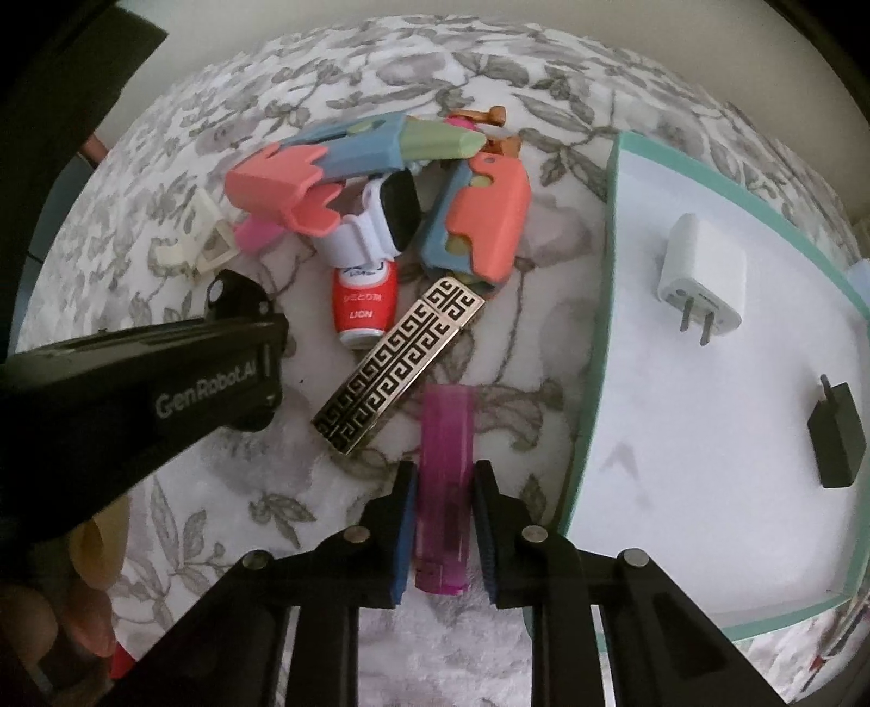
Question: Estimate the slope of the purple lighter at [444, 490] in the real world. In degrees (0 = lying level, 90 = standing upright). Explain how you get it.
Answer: Ends: upper [450, 384]; lower [438, 594]
Axis, lower to upper (right, down, forward): (0.06, -0.92, 0.39)
Up: (-0.10, -0.27, -0.96)
Result: 8 deg.

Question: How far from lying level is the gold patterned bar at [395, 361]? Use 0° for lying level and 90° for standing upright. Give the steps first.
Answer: Ends: lower [327, 442]; upper [466, 283]
Axis, upper to lower (right, down, forward): (-0.65, 0.75, -0.13)
Up: (-0.10, -0.27, -0.96)
Result: 1 deg.

